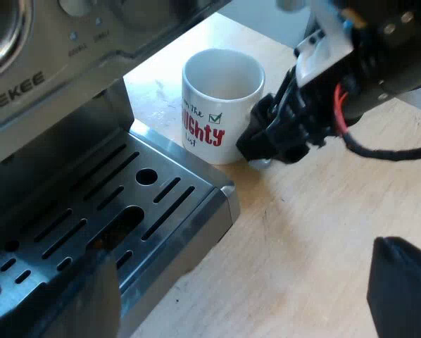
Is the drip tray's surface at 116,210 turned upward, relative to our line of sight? Yep
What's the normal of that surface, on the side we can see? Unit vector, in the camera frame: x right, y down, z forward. (0.06, -0.62, -0.78)
